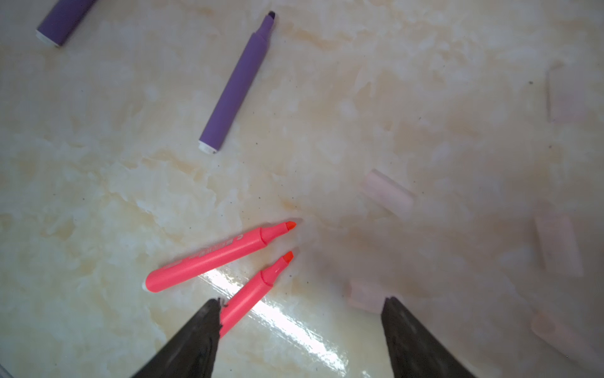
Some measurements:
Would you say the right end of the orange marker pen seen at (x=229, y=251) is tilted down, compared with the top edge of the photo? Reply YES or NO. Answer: NO
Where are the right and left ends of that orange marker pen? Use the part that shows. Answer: (x=296, y=223) and (x=143, y=286)
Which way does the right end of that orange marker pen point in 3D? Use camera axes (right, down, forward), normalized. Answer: x=0.93, y=-0.36, z=-0.01
